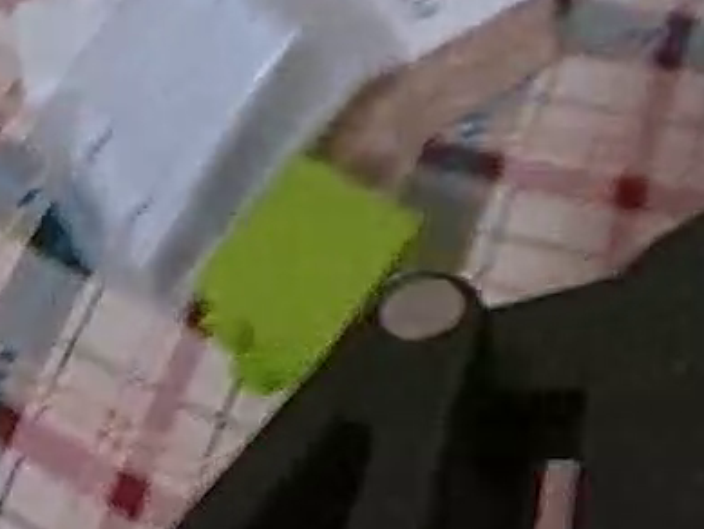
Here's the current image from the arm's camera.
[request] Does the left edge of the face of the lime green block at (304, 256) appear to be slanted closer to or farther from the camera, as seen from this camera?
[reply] Farther from the camera.
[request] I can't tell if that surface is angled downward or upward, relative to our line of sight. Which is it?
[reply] Upward.
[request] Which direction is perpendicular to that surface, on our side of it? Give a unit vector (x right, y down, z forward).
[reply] [-0.20, -0.57, -0.80]
